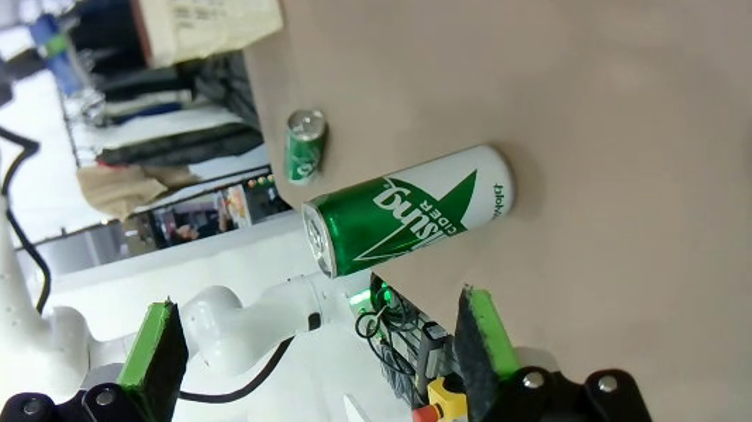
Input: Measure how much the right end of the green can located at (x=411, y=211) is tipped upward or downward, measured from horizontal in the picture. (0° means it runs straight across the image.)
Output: 22° up
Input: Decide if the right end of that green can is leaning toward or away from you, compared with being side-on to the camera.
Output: away
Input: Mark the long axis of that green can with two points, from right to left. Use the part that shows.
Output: (x=510, y=170) and (x=311, y=250)
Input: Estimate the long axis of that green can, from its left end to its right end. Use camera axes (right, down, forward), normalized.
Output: (0.88, -0.33, 0.34)
